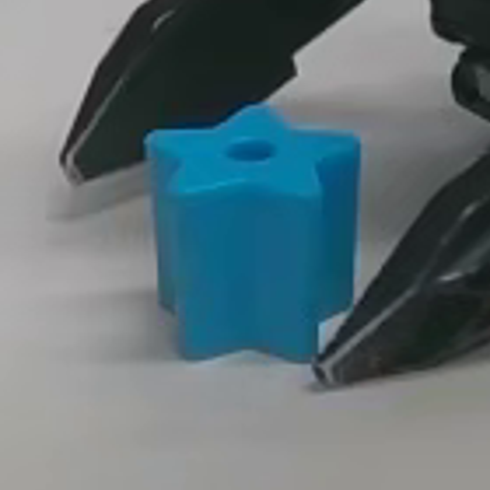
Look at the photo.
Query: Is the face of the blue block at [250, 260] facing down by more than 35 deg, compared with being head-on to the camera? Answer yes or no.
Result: no
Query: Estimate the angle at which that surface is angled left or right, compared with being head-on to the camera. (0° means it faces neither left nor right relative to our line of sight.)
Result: left by 4 deg
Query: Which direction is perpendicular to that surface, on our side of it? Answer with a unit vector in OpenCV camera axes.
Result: (-0.07, 0.37, -0.92)
